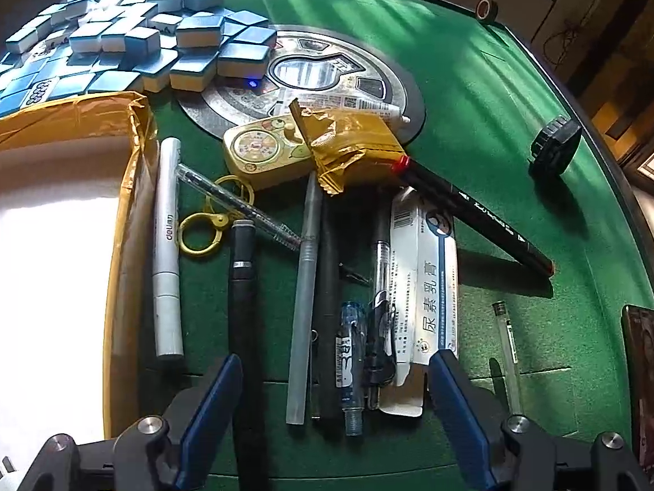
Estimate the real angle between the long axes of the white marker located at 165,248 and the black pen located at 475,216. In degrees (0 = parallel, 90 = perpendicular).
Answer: 57 degrees
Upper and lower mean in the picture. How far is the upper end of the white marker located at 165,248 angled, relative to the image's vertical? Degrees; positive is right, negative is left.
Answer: 0
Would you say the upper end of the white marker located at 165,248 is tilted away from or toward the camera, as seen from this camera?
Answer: away from the camera
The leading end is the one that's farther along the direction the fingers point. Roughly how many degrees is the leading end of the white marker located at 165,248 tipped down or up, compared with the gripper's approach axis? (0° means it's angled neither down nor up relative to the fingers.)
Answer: 50 degrees up
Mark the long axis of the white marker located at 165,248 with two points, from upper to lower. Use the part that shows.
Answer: 171,137 and 171,360
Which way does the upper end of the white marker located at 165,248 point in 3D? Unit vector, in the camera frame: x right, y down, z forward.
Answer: (-0.22, -0.86, 0.45)
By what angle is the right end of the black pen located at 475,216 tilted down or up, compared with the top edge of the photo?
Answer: 36 degrees down
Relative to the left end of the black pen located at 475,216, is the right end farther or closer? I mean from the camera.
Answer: farther
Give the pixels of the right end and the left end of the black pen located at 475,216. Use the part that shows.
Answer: 552,275 and 394,161
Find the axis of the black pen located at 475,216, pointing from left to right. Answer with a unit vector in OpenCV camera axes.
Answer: (0.87, 0.48, 0.13)
